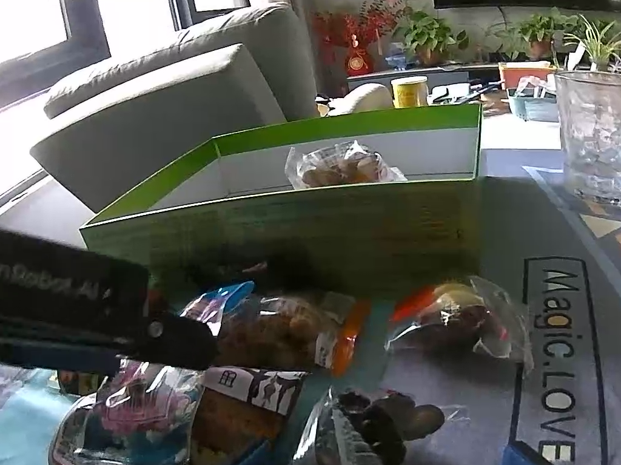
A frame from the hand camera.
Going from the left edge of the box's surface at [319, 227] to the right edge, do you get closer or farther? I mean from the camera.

Closer.

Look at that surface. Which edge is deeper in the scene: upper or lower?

The lower edge.

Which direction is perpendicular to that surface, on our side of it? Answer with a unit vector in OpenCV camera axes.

x=-0.34, y=0.45, z=-0.83

